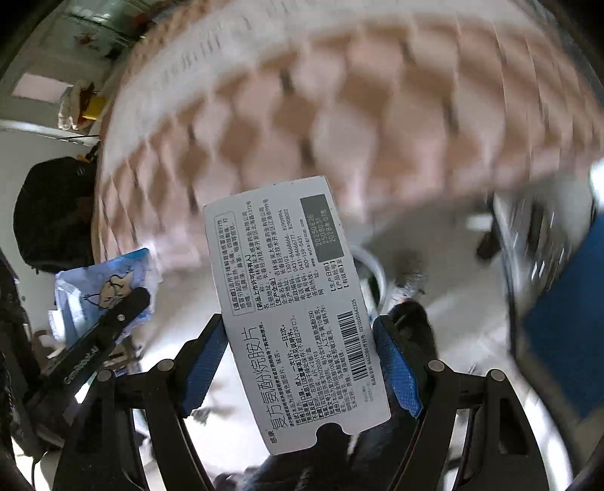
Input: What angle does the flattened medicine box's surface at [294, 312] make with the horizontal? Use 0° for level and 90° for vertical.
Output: 26°
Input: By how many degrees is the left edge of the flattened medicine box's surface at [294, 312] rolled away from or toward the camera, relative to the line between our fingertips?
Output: toward the camera by 2°
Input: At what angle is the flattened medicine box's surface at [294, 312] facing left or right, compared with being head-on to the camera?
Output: right by 1°
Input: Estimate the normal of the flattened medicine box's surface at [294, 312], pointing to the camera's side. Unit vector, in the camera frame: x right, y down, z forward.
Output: x=0.05, y=-0.26, z=-0.97
